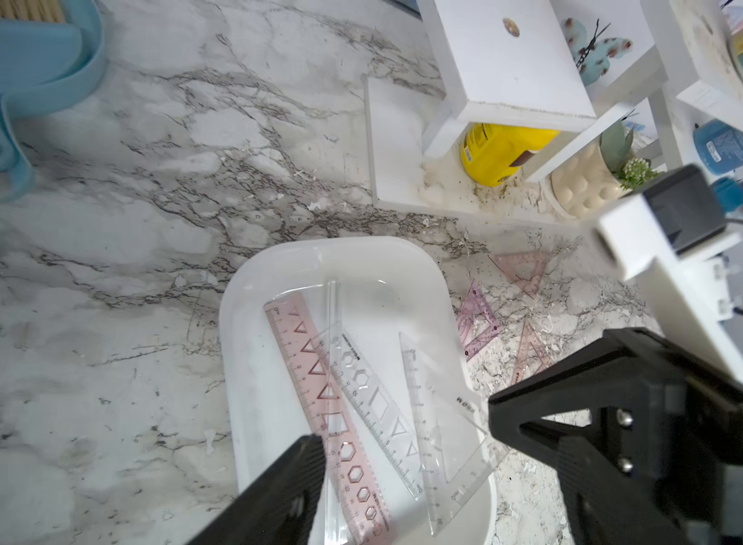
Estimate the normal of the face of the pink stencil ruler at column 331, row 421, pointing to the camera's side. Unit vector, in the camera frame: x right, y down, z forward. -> [0.27, -0.29, -0.92]
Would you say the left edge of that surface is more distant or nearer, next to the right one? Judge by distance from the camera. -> nearer
